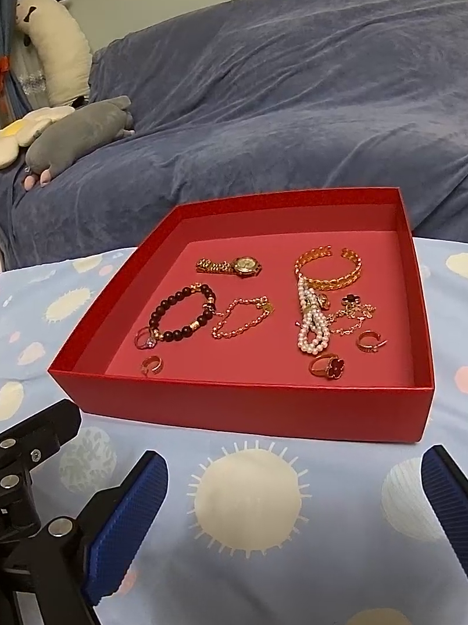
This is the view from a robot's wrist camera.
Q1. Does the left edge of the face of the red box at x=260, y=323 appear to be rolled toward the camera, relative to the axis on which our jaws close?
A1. no

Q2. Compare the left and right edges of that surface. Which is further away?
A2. left

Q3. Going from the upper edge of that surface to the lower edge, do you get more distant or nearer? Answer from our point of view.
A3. nearer

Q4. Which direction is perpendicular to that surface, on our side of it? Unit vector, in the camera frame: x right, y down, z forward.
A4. [-0.26, -0.74, -0.62]

